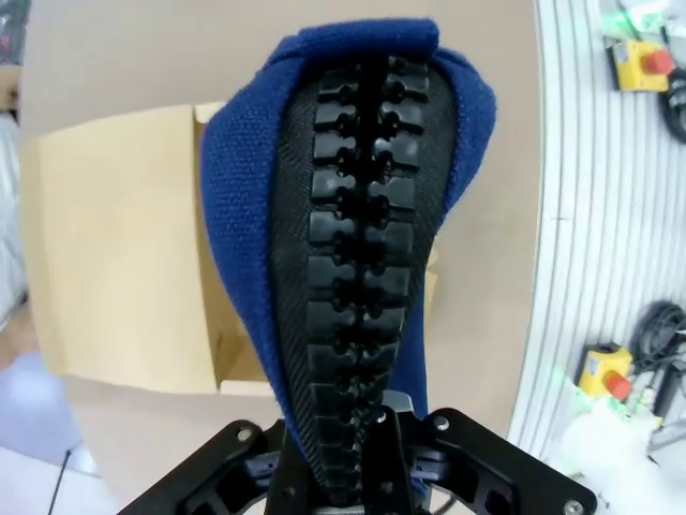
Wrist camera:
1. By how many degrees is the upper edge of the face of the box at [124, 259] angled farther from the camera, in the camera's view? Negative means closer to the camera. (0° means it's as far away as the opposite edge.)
-16
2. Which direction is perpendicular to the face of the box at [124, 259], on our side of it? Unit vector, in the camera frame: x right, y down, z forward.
[-0.02, 0.23, -0.97]
